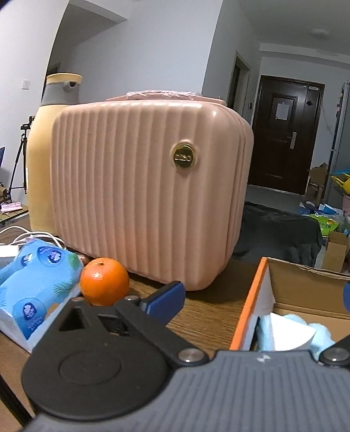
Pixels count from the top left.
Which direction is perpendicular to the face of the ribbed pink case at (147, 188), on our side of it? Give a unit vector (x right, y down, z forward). x=-0.46, y=0.29, z=-0.84
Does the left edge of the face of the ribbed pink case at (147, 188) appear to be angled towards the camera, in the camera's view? no
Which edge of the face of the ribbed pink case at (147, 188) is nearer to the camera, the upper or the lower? upper
